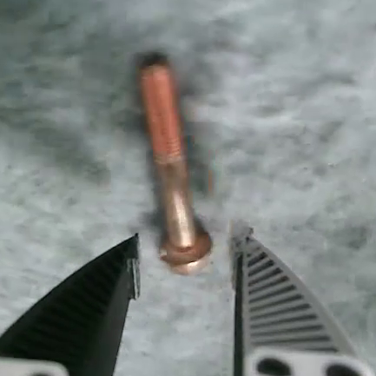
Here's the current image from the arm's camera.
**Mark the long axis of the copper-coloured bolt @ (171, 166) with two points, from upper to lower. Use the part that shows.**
(151, 54) and (190, 273)

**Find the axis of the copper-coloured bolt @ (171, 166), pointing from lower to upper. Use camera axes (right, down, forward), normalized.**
x=-0.12, y=-0.78, z=-0.61

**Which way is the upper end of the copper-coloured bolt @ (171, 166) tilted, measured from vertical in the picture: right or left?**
Left.

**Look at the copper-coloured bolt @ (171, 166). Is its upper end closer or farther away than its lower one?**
Closer.

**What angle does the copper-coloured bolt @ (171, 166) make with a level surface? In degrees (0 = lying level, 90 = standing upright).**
1°.

